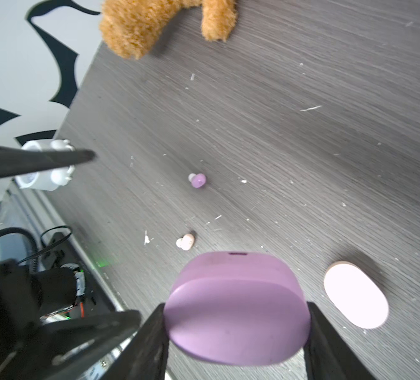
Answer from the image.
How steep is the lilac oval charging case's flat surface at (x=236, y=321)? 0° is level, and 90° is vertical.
25 degrees.
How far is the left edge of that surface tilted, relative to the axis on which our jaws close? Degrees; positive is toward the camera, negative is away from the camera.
-4
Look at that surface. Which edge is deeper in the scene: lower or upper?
Lower.
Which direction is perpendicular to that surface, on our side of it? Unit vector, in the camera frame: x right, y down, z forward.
[-0.18, 0.17, -0.97]
